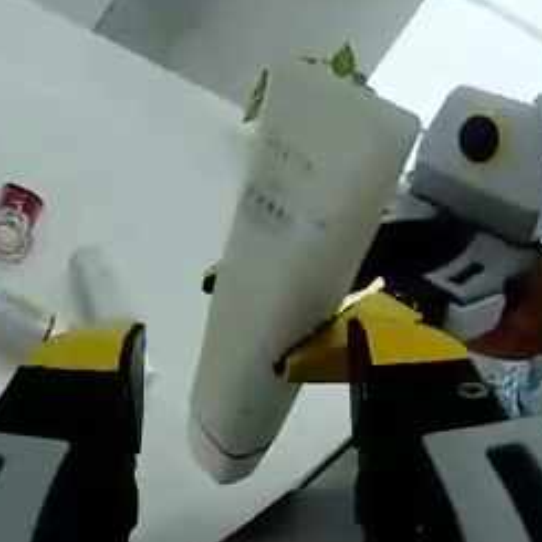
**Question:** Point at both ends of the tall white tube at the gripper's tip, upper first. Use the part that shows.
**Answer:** (348,76) and (203,476)

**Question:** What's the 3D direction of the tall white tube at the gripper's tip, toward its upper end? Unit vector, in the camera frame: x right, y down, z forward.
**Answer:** (0.27, -0.81, -0.52)

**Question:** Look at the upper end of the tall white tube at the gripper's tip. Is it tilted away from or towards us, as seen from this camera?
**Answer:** Towards.

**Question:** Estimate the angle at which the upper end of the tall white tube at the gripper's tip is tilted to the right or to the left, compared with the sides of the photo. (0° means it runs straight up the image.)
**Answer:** 20° right.

